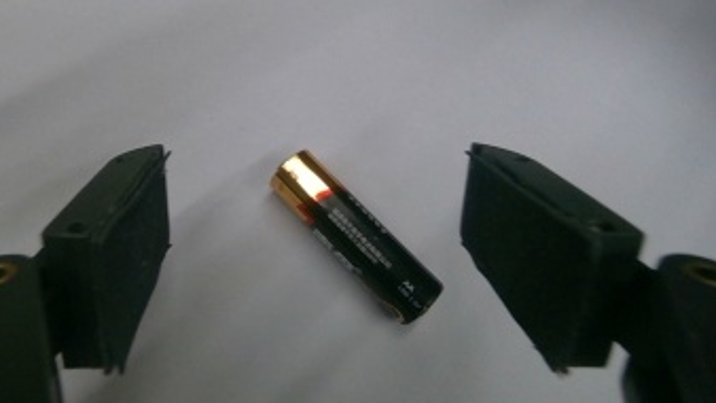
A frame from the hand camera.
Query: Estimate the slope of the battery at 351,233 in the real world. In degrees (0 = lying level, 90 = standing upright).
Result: 0 degrees
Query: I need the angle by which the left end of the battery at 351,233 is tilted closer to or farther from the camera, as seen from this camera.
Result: 1 degree farther
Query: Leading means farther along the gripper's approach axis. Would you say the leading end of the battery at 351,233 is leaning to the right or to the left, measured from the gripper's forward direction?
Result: Left
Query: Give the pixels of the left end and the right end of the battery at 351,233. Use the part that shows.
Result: 282,164 and 428,309
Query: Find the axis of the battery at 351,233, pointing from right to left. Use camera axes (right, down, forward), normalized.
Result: [-0.71, -0.70, 0.05]
